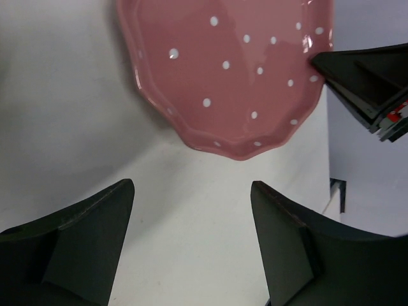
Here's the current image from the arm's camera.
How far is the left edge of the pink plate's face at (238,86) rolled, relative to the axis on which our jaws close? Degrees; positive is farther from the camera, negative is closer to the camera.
-27
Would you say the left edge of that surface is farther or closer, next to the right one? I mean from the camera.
closer
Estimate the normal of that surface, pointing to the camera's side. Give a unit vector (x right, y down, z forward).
x=0.46, y=0.17, z=-0.87
